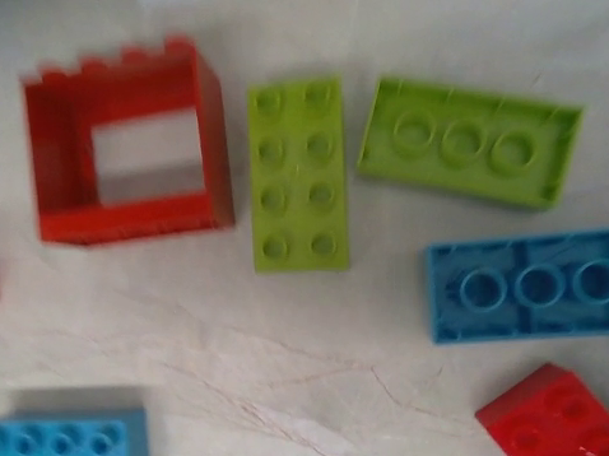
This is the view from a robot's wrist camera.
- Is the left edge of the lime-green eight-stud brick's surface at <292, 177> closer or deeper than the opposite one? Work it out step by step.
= Normal (right, down, forward): x=-0.11, y=-0.09, z=-0.99
Result: deeper
